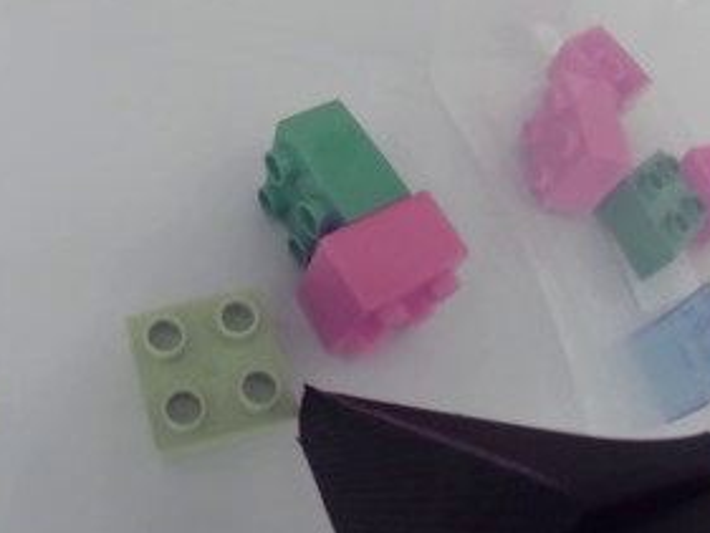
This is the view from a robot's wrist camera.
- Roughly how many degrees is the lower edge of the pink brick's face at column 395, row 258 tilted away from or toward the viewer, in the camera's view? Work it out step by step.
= Normal (right, down, forward): x=0.25, y=-0.40, z=-0.88
Result: 26 deg toward the viewer
